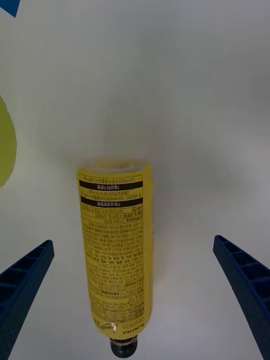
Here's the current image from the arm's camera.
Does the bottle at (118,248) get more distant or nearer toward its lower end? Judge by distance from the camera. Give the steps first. Ends: lower (125,357); upper (113,159)
Axis, upper to lower (right, down, forward): (0.03, 0.96, 0.27)
Result: more distant
